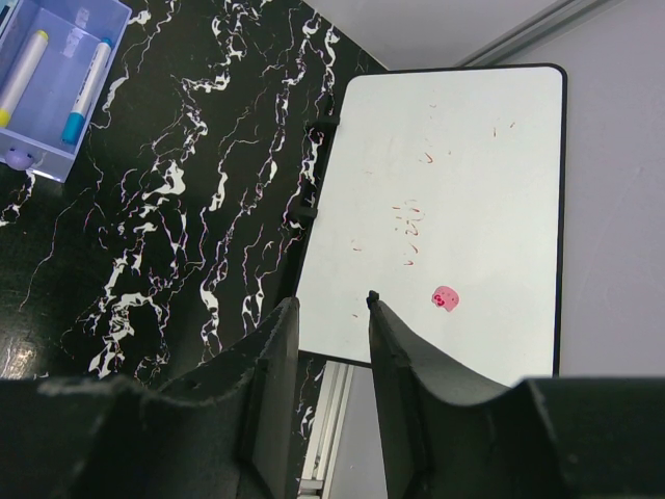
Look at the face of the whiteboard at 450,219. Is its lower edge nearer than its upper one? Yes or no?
yes

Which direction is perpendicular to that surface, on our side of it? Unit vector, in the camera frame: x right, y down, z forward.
(-0.30, -0.37, -0.88)

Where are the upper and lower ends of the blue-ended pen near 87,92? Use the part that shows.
108,39 and 67,143

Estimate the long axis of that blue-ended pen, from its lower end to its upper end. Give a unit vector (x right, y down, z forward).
(0.17, -0.95, 0.27)

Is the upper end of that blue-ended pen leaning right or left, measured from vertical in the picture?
right

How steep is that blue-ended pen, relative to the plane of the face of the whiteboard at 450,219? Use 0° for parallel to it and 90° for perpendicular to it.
3 degrees

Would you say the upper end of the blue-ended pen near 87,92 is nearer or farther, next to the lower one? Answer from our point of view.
farther

